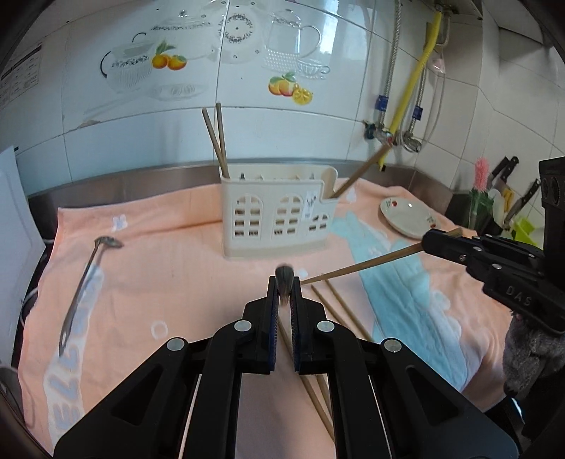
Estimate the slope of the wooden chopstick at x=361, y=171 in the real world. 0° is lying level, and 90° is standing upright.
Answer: 62 degrees.
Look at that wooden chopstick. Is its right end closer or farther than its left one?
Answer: Closer.
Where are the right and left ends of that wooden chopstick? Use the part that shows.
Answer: x=389, y=144 and x=331, y=199
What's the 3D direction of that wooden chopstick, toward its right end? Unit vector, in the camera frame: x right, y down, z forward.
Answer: (0.46, -0.48, -0.75)
